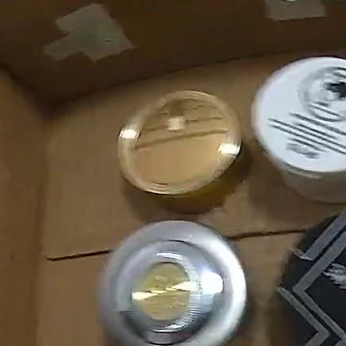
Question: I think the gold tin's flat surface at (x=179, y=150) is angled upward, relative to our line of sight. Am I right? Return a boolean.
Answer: True

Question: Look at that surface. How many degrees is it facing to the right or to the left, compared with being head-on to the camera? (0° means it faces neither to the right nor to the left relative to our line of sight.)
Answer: 24° left.

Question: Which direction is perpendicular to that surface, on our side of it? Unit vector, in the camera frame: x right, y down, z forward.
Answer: (-0.38, -0.39, -0.84)

